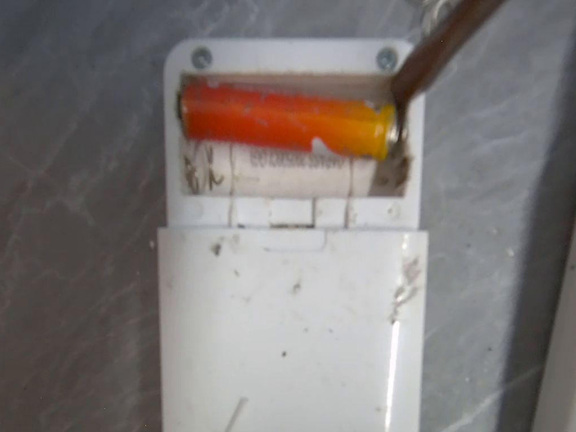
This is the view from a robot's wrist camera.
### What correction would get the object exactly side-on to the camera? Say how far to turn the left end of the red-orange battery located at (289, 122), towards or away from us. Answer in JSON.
{"turn": "towards", "degrees": 5}

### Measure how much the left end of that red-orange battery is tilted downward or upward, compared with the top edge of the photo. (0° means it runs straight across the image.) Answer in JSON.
{"direction": "up", "degrees": 8}

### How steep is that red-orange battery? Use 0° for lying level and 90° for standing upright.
6°

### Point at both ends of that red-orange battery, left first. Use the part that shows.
(178, 107) and (396, 136)

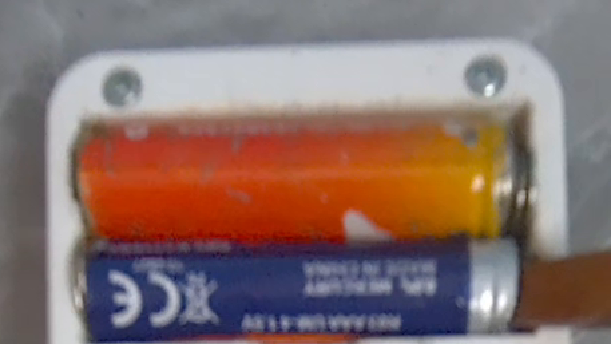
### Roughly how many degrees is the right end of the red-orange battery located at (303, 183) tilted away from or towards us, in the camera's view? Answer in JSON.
{"direction": "towards", "degrees": 3}

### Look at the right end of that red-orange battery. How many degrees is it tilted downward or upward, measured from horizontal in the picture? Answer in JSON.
{"direction": "none", "degrees": 0}

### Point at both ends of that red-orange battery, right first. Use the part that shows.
(526, 185) and (75, 181)

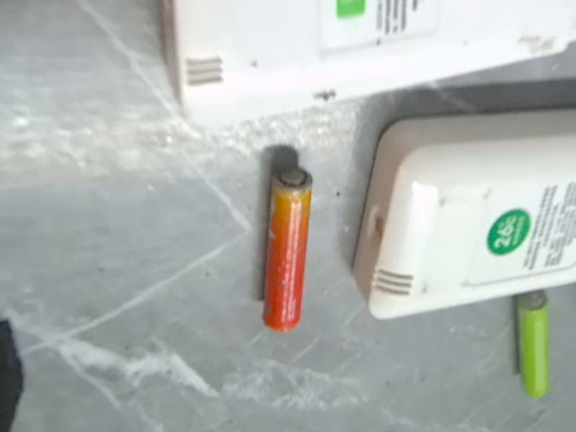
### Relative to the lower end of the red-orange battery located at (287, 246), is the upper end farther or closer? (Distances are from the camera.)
Closer

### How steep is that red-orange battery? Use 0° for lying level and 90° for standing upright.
2°

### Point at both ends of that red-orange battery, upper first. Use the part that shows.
(292, 167) and (281, 331)

